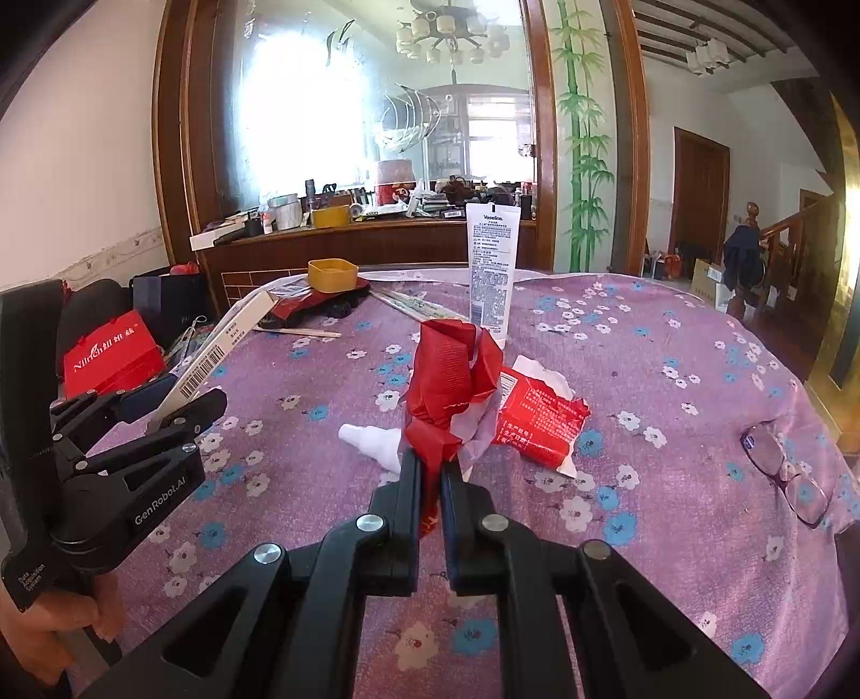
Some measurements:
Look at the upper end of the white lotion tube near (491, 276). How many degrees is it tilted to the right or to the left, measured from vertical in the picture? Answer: left by 1°
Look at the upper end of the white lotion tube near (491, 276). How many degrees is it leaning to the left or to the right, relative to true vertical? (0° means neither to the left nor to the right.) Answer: left by 2°
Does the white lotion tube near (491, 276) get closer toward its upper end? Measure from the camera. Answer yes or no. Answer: yes
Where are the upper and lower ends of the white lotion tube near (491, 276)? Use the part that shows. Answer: (489, 203) and (490, 349)
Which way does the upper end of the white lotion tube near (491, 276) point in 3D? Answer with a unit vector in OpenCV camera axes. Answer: x=-0.05, y=-0.93, z=-0.37
